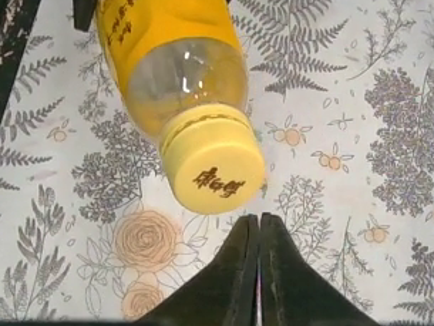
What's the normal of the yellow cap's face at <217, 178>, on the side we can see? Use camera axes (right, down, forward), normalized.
[0.22, 0.59, -0.77]

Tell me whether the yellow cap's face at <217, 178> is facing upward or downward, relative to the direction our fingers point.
up

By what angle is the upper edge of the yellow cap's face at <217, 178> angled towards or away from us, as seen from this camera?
towards by 39 degrees

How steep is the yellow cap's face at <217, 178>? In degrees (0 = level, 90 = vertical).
54 degrees

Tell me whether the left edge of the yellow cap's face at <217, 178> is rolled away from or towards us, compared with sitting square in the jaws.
towards

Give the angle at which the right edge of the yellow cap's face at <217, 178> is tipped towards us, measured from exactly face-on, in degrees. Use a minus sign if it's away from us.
-17

